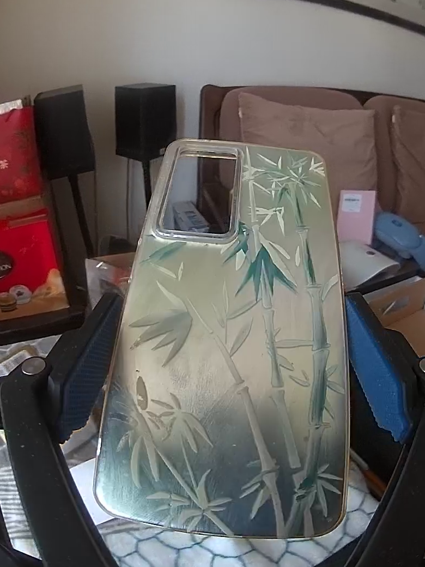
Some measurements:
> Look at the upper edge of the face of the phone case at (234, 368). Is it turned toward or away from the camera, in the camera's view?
Away.
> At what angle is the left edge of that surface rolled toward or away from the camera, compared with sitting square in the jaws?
0 degrees.
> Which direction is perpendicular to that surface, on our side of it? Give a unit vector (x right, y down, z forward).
[-0.02, -0.50, -0.87]
